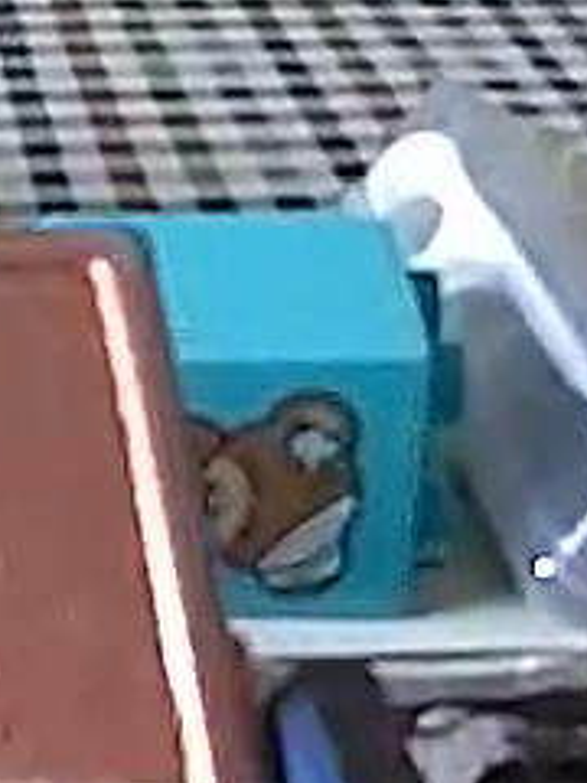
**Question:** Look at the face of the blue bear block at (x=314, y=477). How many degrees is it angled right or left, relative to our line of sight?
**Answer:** Right by 7°.

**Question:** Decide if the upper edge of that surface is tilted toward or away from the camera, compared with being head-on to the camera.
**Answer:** Toward.

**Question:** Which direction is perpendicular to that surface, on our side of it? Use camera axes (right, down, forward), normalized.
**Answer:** x=0.10, y=0.50, z=-0.86

